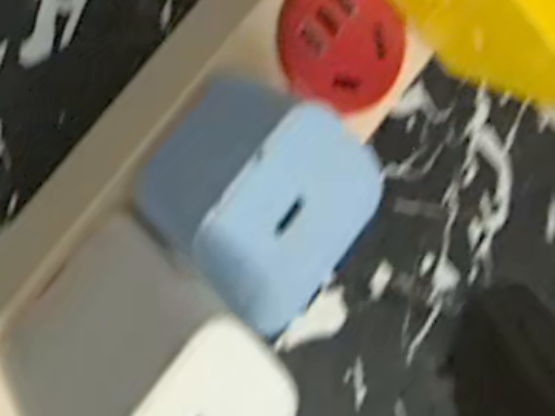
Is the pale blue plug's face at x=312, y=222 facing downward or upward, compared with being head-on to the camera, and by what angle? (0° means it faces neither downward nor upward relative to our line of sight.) 16° down.
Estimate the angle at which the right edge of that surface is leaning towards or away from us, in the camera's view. 27° away.
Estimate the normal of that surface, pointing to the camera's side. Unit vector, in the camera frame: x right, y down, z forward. [0.42, 0.24, -0.88]
